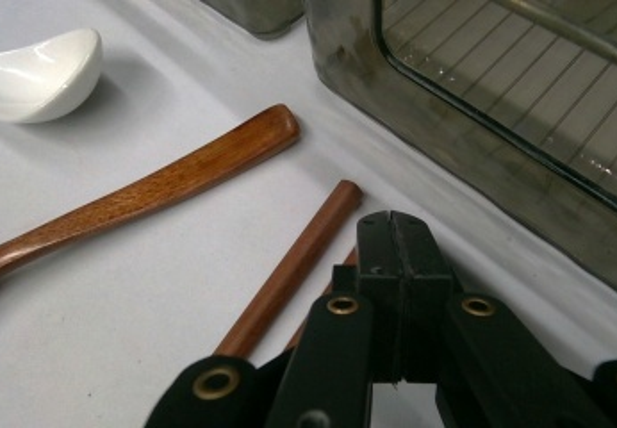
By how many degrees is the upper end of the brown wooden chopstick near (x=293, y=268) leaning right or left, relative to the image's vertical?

36 degrees right.

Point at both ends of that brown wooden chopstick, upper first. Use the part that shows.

(x=355, y=184) and (x=225, y=361)

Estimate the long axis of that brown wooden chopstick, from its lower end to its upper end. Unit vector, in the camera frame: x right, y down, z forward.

(0.59, -0.78, 0.22)

